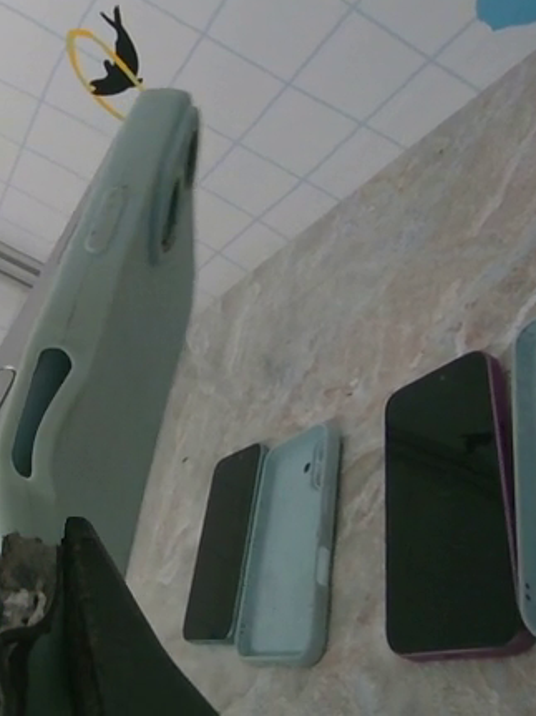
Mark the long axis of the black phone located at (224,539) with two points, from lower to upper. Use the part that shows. (204,646) and (243,440)
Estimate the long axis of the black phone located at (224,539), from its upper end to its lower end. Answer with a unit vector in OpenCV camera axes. x=-0.14, y=0.83, z=-0.55
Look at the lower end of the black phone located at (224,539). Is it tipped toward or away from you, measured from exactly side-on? Toward.
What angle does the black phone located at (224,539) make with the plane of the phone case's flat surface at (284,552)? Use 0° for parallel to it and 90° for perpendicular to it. 1 deg.
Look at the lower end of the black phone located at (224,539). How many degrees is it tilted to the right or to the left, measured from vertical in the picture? 10 deg left.
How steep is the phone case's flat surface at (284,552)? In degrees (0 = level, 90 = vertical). 2 deg.
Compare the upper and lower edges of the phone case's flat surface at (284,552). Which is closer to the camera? Lower.
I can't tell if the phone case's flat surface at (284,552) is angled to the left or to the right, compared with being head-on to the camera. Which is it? Left.
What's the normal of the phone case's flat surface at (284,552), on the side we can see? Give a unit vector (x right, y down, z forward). x=-0.81, y=-0.42, z=-0.41
